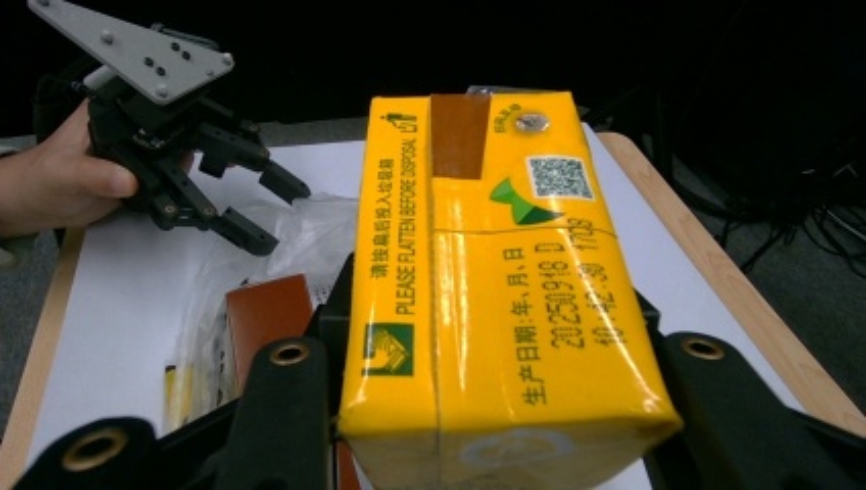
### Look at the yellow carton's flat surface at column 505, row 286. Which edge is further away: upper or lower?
the upper edge

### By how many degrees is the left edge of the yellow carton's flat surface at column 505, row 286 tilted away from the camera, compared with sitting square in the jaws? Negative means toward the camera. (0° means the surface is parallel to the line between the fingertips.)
3

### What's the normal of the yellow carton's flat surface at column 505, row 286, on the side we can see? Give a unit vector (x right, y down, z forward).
(-0.05, -0.57, -0.82)

